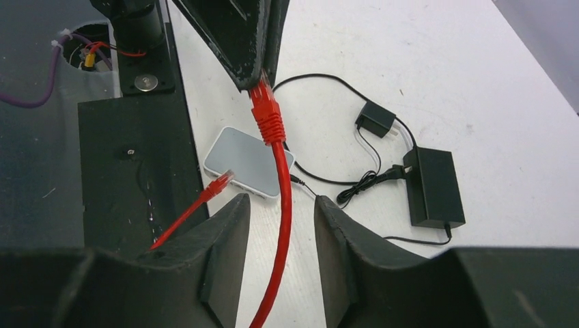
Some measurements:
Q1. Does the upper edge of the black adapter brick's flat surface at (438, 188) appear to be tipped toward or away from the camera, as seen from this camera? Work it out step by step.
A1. Normal (right, down, forward): [0.17, -0.41, -0.90]
Result: Away.

